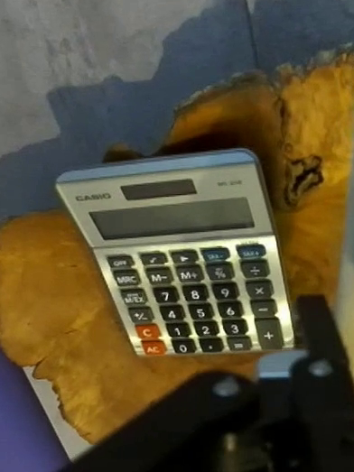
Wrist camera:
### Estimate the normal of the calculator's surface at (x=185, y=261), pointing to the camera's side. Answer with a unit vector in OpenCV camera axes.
x=-0.15, y=0.66, z=-0.74

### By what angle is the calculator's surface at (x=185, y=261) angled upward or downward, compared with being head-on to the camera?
44° down

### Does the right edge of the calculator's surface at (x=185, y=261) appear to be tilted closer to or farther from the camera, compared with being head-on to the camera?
Closer

